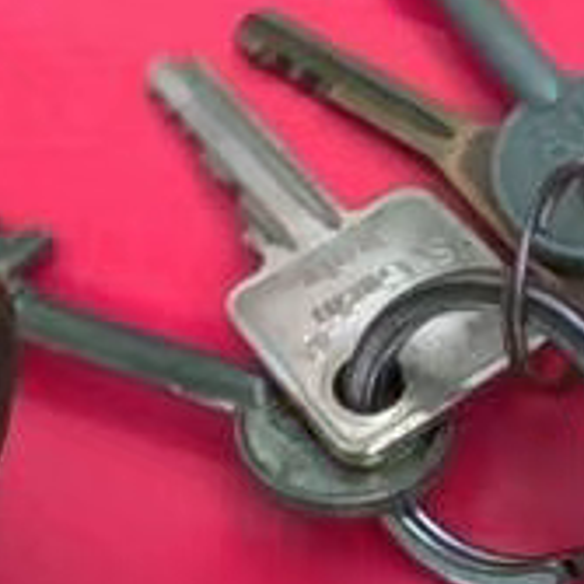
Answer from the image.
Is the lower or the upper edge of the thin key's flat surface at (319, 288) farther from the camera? Upper
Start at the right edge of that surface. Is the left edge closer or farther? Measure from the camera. Farther
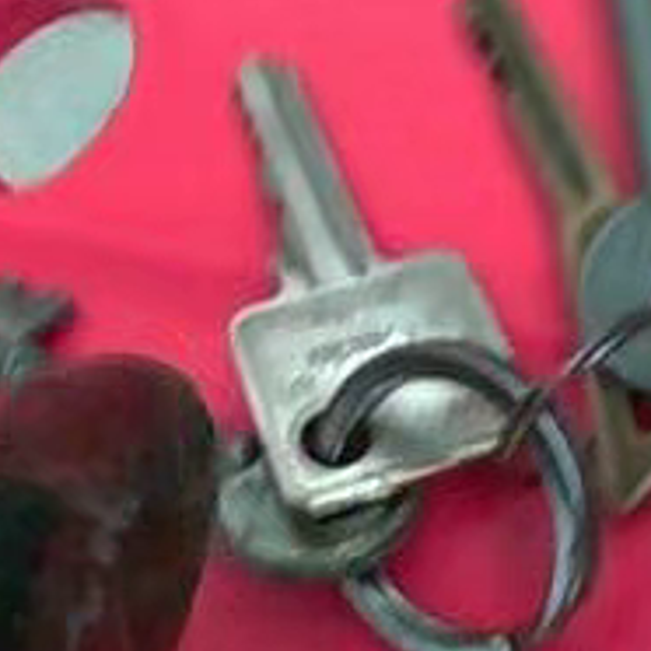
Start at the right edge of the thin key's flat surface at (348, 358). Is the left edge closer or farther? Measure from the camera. Farther
